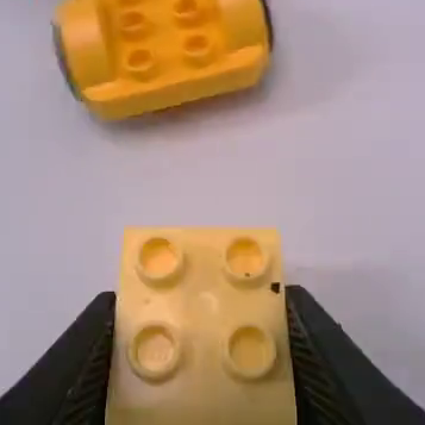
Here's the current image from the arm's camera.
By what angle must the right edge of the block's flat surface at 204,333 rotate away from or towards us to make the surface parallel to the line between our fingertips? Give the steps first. Normal (right, down, forward): [0.02, -0.35, -0.94]
Line between the fingertips: [1.00, -0.01, 0.01]
Result: turn it 1° towards us
